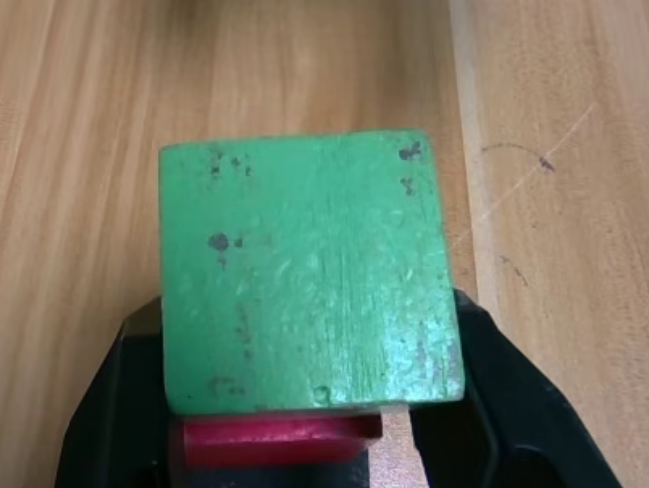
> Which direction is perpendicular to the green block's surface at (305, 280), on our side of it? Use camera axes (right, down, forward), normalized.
x=0.13, y=-0.29, z=-0.95
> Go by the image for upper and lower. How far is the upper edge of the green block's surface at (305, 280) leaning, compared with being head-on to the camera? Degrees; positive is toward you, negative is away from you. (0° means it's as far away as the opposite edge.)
-13
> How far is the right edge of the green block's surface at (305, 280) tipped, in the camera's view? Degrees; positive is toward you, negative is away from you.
-6
